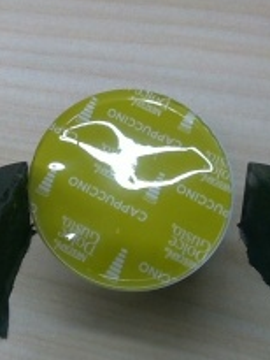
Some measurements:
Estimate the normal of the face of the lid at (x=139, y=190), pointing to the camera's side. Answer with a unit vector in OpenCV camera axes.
[0.02, -0.15, -0.99]
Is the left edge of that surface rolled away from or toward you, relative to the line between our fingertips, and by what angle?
4° away.
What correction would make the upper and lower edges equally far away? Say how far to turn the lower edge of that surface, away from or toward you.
Turn it 7° away from me.
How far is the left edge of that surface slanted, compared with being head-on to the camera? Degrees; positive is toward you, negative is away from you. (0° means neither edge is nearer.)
2
